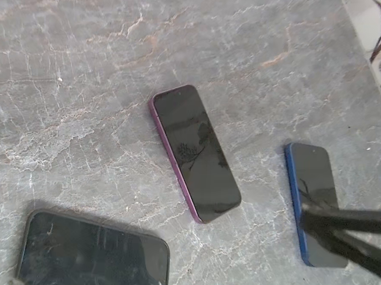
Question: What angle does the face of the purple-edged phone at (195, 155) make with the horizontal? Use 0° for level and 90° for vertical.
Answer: 2 degrees

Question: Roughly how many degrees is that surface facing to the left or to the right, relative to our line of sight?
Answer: right by 42 degrees

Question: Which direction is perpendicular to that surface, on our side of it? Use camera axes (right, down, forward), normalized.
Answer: [0.64, -0.24, -0.73]

